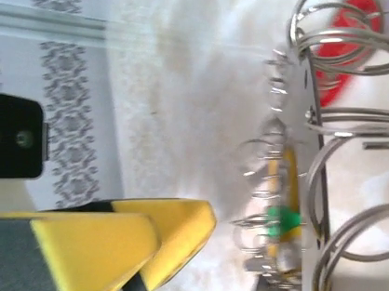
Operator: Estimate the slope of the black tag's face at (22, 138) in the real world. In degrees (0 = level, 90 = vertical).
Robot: 41°.
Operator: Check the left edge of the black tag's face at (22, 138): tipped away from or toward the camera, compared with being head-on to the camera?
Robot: Toward the camera.
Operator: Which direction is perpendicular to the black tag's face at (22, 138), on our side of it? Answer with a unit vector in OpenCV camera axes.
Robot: [0.92, -0.01, -0.39]
